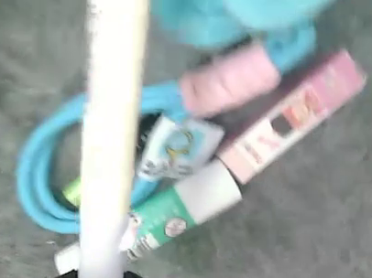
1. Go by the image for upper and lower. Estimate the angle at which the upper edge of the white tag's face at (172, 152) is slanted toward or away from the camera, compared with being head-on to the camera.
19° toward the camera
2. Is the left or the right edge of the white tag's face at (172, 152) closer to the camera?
The left edge
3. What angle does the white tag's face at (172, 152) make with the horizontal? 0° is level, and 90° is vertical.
10°
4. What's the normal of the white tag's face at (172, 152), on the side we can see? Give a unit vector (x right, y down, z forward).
(0.22, 0.29, -0.93)
